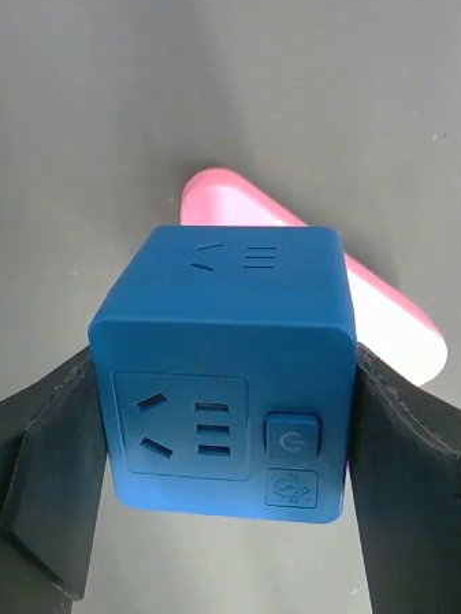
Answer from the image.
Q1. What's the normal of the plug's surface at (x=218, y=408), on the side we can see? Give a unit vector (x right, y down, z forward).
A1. [-0.12, 0.44, -0.89]

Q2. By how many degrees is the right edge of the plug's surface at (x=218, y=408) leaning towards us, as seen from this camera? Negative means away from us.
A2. 10

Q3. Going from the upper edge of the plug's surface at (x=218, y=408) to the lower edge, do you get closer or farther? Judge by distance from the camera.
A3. farther

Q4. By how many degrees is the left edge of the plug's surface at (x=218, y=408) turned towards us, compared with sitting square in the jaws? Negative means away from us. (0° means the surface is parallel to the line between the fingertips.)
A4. -7

